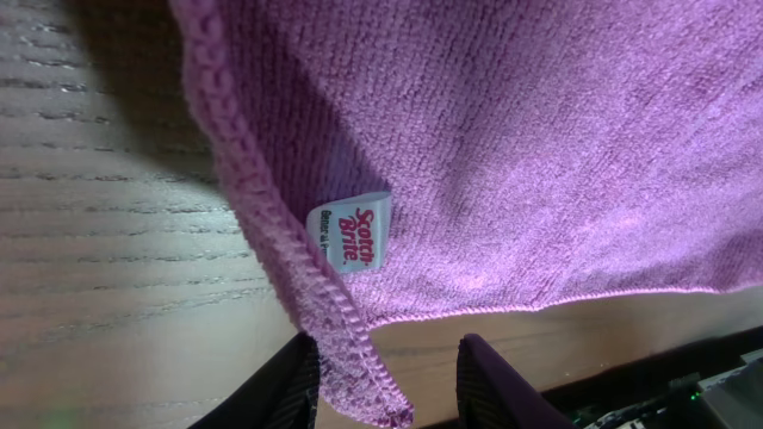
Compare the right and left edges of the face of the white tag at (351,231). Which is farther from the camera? the right edge
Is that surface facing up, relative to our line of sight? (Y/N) N
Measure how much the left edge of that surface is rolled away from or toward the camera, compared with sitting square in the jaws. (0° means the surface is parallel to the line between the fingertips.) toward the camera by 20 degrees
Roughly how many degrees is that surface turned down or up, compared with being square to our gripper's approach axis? down by 16 degrees
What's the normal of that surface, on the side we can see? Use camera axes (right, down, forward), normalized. [0.33, 0.63, -0.70]
